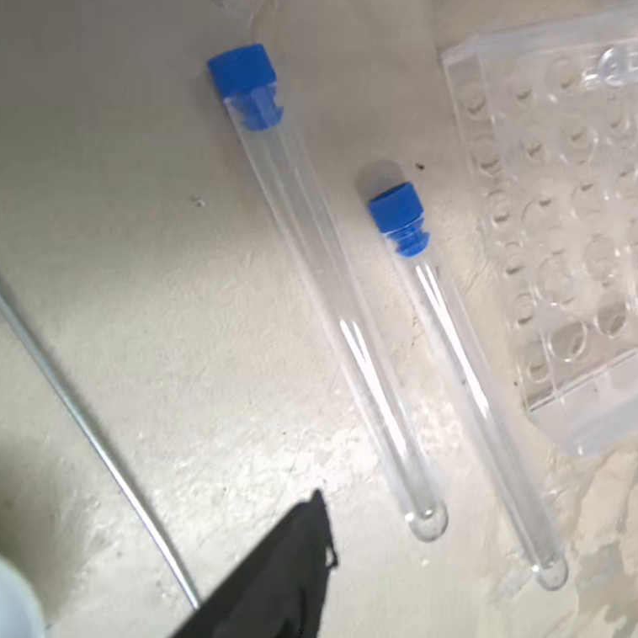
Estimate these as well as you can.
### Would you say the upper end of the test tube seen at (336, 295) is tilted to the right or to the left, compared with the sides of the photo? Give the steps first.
Ends: upper (236, 49); lower (435, 538)
Result: to the left

